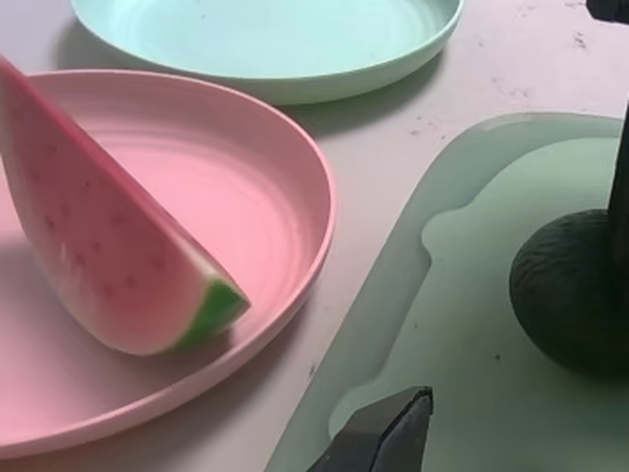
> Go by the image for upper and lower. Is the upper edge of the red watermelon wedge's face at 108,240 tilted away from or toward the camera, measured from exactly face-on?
toward
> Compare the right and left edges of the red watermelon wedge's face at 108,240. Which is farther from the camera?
left
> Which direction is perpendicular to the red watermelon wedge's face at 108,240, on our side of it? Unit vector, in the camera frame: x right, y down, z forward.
x=-0.67, y=0.10, z=-0.74
